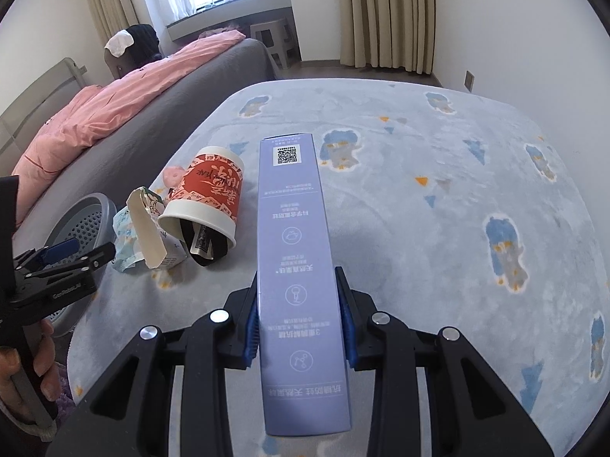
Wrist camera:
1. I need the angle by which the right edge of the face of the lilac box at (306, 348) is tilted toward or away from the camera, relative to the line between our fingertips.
toward by 5 deg
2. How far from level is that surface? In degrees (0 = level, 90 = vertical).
5 deg
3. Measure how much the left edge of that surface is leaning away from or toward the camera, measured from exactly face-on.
away by 4 deg
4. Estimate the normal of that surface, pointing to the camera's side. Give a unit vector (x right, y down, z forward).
(-0.08, -0.51, -0.86)
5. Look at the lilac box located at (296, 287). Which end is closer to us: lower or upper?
lower
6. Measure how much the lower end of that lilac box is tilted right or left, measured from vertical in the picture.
right by 4 deg
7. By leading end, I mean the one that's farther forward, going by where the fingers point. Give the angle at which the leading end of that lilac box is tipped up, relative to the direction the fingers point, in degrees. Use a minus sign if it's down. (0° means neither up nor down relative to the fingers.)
43
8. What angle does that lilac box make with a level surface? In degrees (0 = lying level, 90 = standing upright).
6 deg
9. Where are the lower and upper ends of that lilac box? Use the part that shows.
(307, 435) and (287, 135)
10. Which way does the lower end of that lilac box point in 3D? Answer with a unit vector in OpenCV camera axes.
(0.08, 0.88, -0.47)
